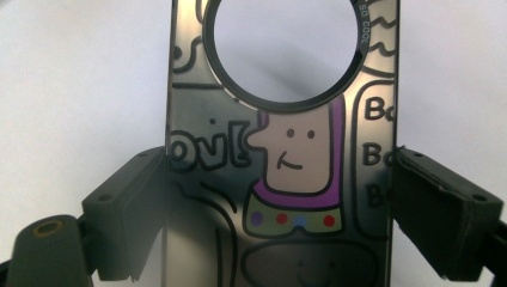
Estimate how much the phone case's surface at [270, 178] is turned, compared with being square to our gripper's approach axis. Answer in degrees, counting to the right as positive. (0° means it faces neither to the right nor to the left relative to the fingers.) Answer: -1
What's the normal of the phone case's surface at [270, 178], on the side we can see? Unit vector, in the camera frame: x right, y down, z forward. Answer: [-0.01, 0.00, -1.00]
